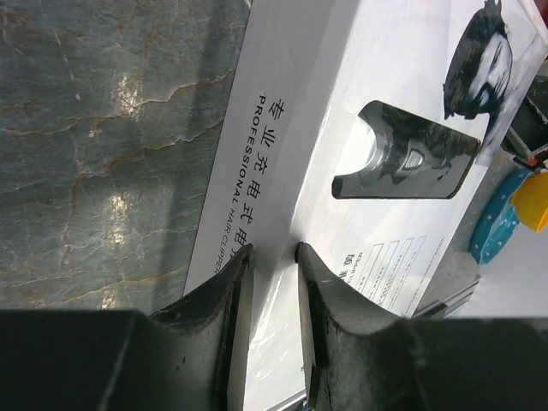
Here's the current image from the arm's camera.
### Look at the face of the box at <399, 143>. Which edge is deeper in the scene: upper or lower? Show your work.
Normal (right, down, forward): [0.60, 0.43, -0.67]
Result: lower

